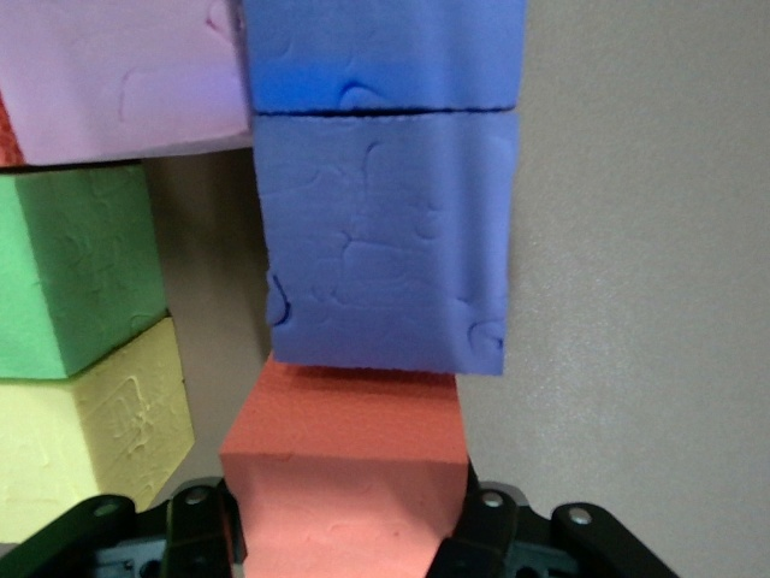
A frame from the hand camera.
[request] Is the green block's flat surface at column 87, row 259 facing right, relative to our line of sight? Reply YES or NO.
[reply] YES
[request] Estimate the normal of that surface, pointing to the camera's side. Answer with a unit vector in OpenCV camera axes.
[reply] (1.00, 0.01, -0.08)
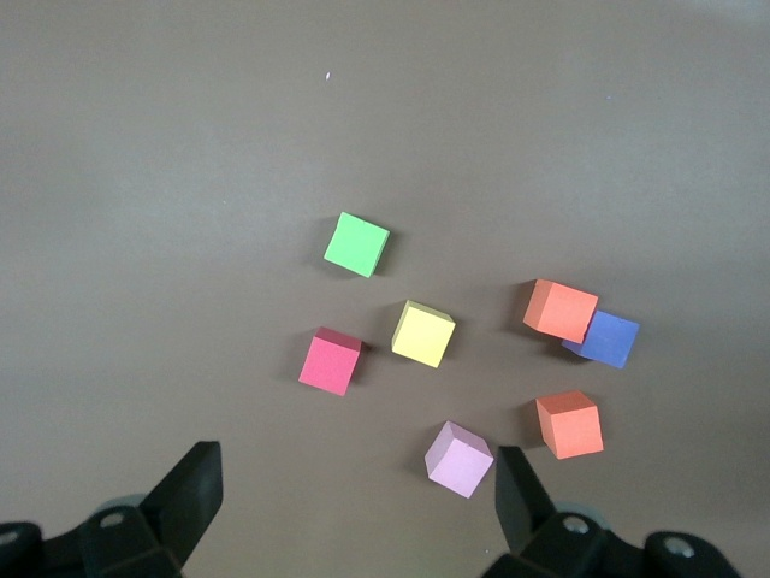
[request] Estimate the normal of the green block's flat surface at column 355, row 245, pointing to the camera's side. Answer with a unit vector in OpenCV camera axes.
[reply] (0.00, 0.11, -0.99)
